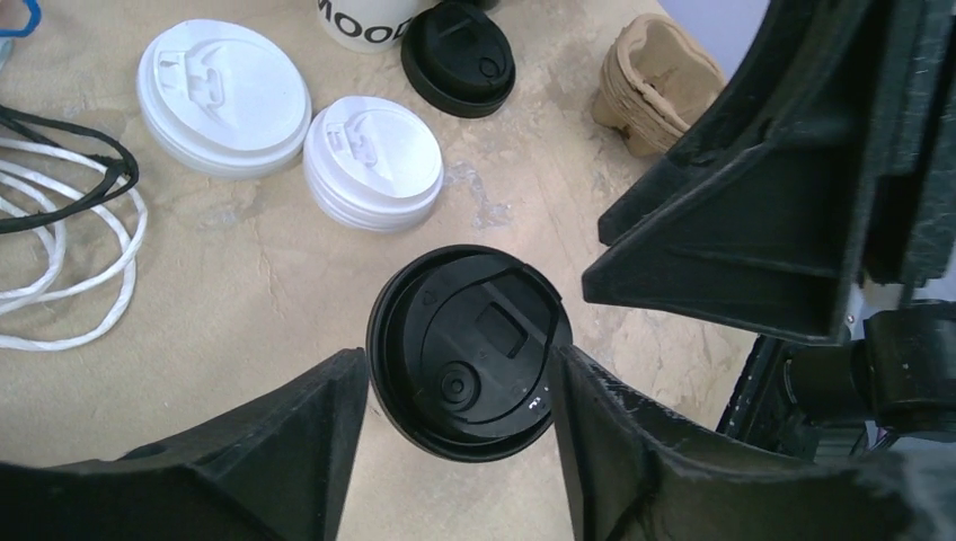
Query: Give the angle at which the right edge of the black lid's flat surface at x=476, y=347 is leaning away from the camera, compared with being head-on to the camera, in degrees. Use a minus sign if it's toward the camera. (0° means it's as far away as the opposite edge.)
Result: 20
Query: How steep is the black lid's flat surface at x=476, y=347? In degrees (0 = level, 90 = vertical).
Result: 5 degrees
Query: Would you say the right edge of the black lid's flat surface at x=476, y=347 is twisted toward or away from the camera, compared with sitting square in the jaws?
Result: away from the camera
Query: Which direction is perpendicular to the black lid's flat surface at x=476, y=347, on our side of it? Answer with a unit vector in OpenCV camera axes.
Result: (0.34, -0.24, -0.91)
